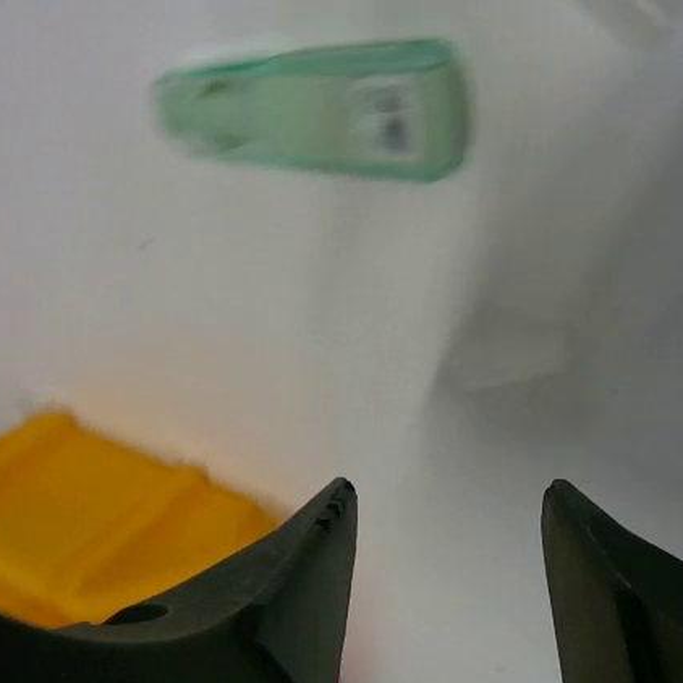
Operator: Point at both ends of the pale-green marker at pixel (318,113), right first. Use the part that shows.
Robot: (468,114) and (155,111)
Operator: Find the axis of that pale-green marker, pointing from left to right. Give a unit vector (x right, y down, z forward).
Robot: [0.78, 0.16, -0.60]
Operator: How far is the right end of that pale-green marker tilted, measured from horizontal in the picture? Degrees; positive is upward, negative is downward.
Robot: 0
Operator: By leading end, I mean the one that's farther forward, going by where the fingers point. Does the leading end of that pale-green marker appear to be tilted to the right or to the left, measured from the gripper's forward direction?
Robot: Left
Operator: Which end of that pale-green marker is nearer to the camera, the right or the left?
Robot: Right
